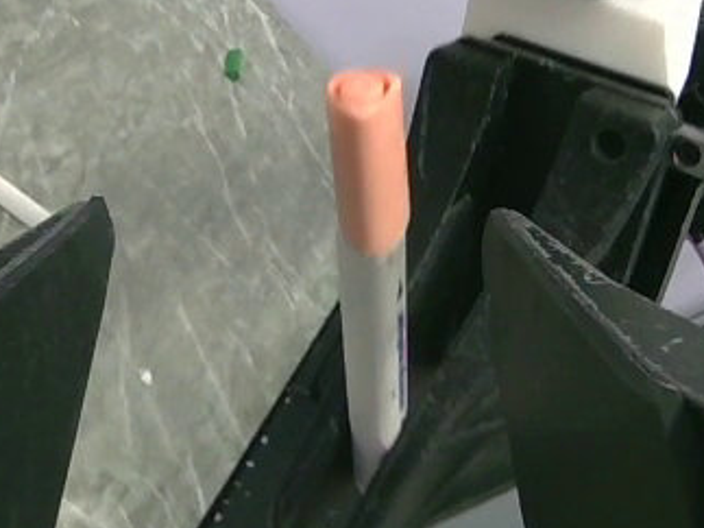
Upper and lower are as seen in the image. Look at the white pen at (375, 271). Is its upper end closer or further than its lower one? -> Closer
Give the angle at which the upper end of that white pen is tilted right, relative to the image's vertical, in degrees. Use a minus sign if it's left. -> -2
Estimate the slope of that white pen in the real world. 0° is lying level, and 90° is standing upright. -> 44 degrees
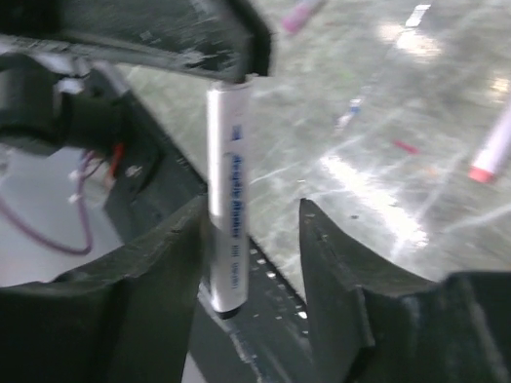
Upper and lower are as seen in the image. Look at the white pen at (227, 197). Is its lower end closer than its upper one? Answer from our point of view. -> No
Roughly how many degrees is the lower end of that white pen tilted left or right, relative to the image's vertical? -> Right by 1 degree
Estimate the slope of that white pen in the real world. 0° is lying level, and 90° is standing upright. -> 22 degrees
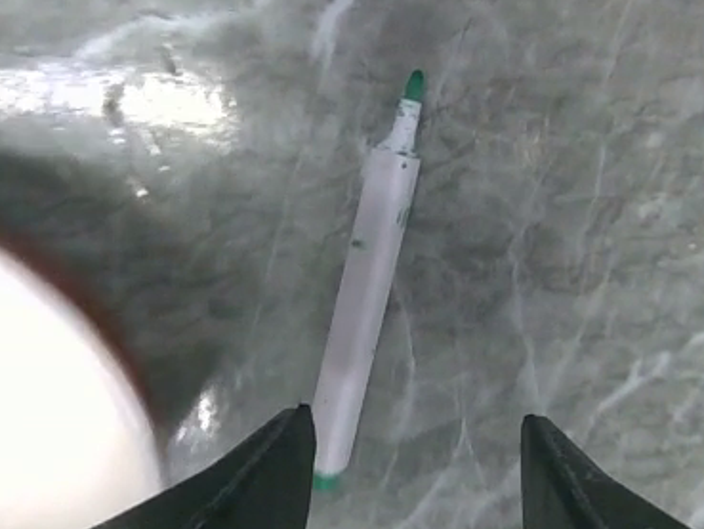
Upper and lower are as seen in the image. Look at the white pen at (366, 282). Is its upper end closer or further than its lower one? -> Closer
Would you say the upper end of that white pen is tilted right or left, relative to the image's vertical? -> Right
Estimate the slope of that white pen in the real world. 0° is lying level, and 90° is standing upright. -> 0 degrees
